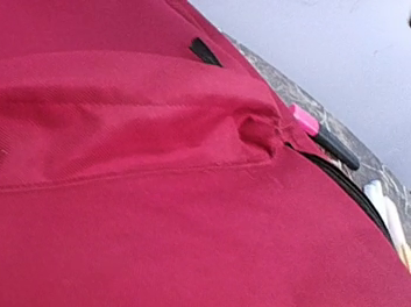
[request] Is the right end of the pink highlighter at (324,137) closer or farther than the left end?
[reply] Farther.
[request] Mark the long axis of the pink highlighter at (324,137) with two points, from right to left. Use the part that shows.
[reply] (358,168) and (289,108)
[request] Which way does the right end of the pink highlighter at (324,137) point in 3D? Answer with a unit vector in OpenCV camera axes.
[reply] x=0.81, y=0.50, z=0.31
